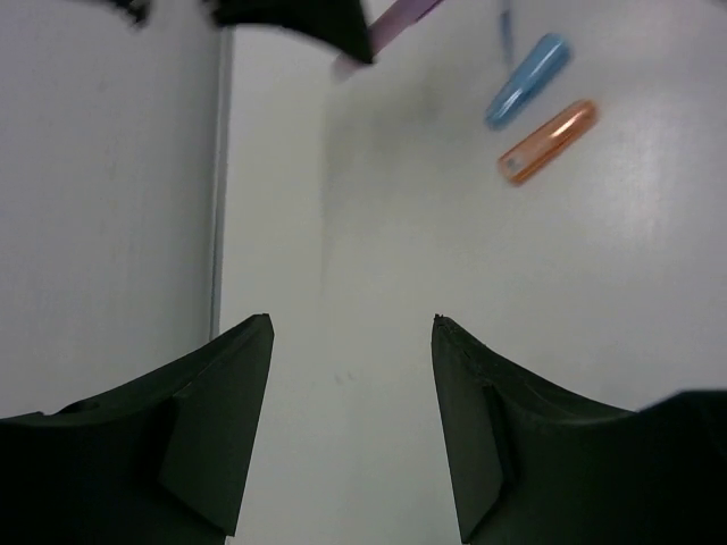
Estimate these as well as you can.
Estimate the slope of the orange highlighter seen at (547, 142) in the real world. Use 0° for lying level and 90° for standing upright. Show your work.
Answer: Ends: right (595, 104); left (504, 177)
Axis, left to right (right, down, forward): [0.71, -0.58, -0.41]
Up: [-0.59, -0.02, -0.81]
Result: 4 deg
